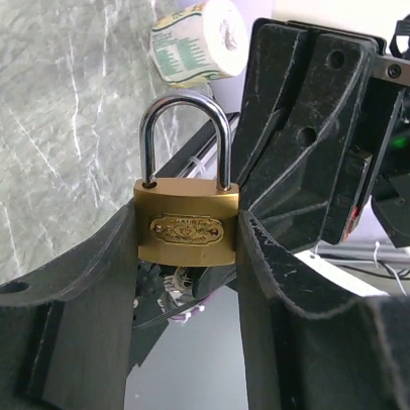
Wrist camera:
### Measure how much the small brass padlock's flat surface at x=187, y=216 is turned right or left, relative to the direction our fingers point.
left by 1 degree

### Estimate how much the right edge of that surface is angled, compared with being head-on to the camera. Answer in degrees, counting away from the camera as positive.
-5

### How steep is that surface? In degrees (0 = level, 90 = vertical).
60 degrees

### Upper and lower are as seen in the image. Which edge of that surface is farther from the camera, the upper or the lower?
lower

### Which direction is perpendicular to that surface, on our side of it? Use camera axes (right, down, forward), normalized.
(-0.04, 0.39, -0.92)

